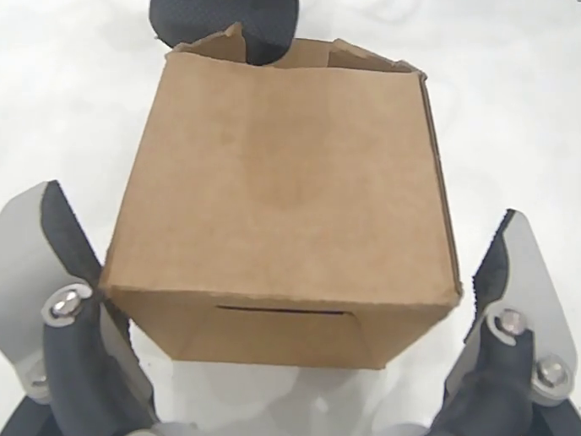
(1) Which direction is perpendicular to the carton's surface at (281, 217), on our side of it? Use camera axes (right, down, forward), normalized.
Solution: [0.04, -0.46, -0.89]
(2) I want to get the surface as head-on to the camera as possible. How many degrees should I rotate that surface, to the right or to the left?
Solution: turn it 1° left
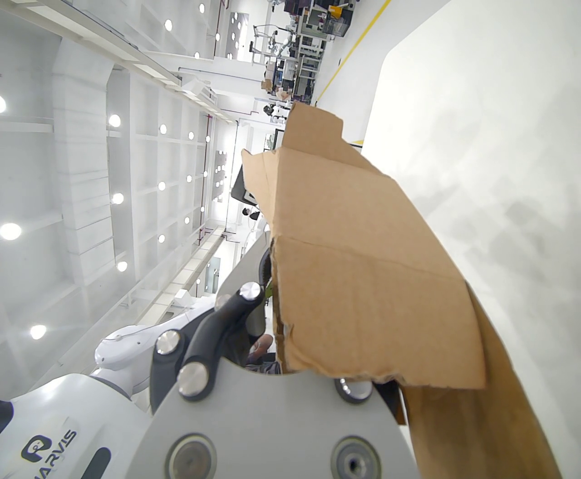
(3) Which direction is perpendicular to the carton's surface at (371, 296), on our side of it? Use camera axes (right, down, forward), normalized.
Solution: [0.20, -0.59, -0.78]
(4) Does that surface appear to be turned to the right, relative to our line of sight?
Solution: yes
